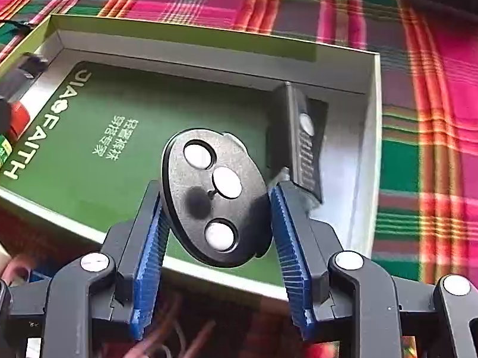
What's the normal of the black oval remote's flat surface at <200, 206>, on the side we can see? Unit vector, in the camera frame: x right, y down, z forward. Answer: x=0.43, y=-0.40, z=-0.81
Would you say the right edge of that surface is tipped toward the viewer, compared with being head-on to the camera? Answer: Nope
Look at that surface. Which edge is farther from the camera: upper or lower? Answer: The upper edge
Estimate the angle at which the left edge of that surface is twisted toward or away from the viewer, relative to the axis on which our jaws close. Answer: Toward the viewer by 22 degrees
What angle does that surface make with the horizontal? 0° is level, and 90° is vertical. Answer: 27 degrees
